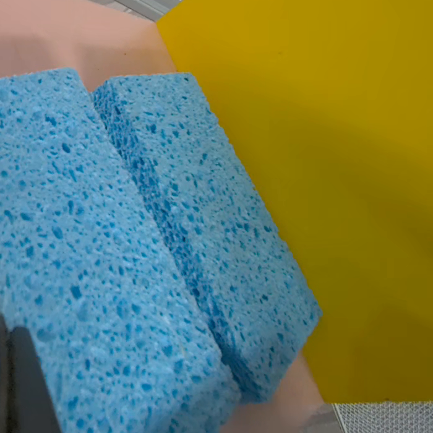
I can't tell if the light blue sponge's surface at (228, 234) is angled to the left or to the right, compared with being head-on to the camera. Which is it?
Right
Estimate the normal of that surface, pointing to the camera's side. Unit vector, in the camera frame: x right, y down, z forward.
(0.82, -0.33, -0.46)
